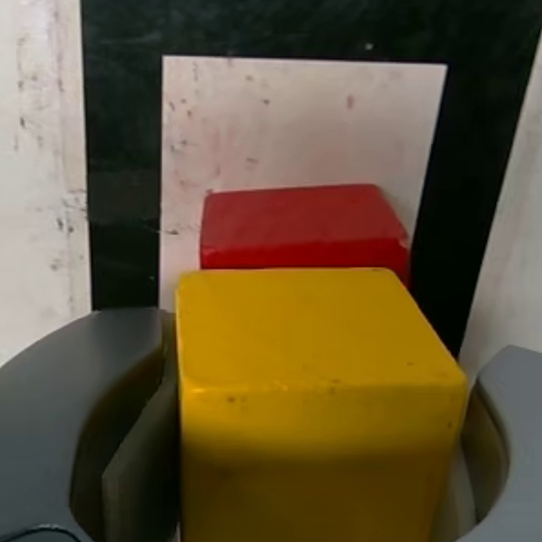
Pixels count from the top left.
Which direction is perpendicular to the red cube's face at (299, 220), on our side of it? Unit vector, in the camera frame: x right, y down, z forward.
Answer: x=0.00, y=-0.92, z=-0.38
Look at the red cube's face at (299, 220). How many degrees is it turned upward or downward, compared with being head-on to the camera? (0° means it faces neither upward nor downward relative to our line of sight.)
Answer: 71 degrees upward
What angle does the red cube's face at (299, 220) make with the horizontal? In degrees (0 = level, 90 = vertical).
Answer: 88 degrees
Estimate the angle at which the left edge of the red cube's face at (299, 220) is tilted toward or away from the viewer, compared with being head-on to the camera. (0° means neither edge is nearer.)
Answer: 2 degrees toward the viewer
